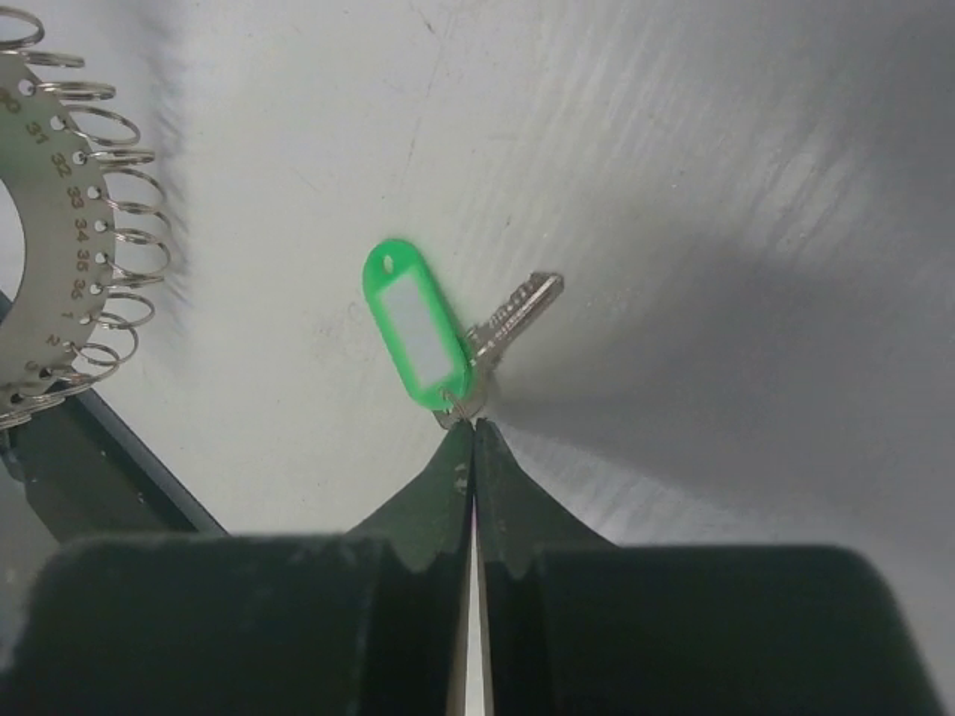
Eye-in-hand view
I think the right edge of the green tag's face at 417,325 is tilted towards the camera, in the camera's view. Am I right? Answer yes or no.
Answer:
Yes
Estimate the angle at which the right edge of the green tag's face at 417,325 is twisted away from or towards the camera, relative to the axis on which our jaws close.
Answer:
32° towards
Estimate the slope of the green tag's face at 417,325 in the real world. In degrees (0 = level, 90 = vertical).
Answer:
5°
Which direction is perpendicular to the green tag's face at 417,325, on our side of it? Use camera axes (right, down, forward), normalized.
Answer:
(-0.54, 0.19, -0.82)
